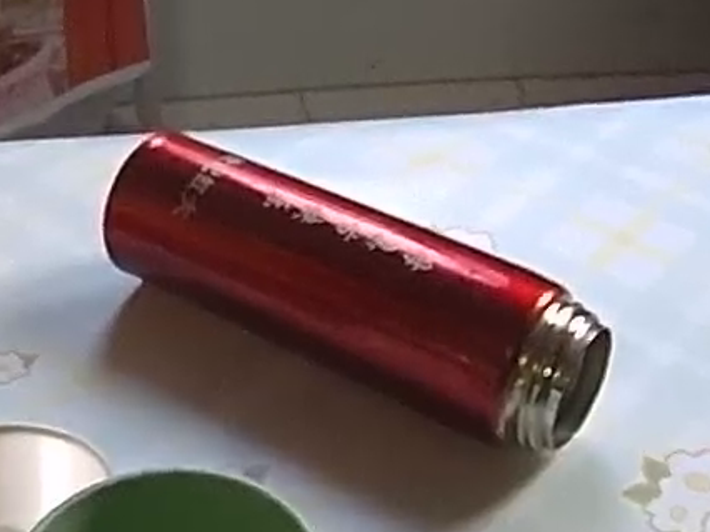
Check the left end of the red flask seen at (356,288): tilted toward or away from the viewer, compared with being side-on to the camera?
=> away
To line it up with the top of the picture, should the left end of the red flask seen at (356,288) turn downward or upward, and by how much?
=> turn it down by 24°
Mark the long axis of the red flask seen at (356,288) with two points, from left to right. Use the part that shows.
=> (114,184) and (596,395)
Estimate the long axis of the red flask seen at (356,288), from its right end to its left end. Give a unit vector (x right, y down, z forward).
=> x=-0.83, y=-0.35, z=0.44
